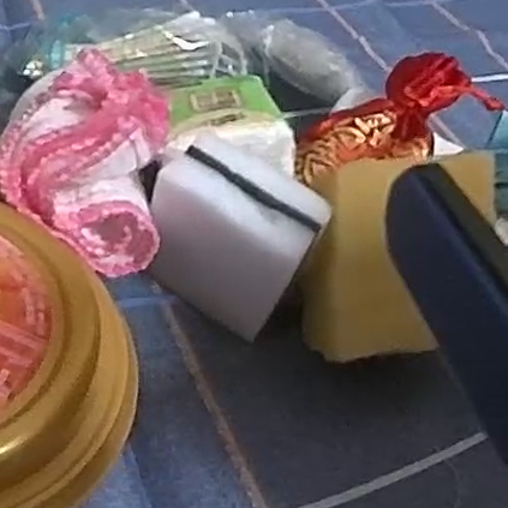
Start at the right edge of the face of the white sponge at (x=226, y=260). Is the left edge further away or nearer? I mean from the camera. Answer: further away
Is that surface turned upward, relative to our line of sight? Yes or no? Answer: no
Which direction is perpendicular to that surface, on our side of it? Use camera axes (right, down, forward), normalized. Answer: [-0.43, 0.61, -0.67]
